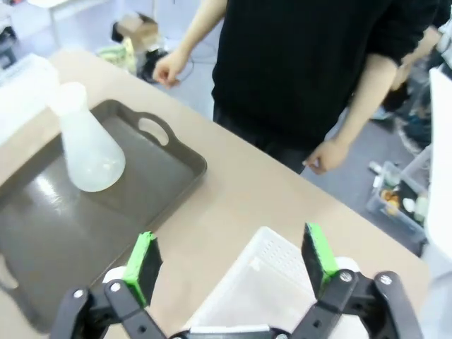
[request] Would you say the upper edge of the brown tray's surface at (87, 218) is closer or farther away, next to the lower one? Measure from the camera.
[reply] Farther away
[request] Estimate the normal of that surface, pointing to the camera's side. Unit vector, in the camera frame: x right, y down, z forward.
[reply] x=0.10, y=-0.56, z=-0.82
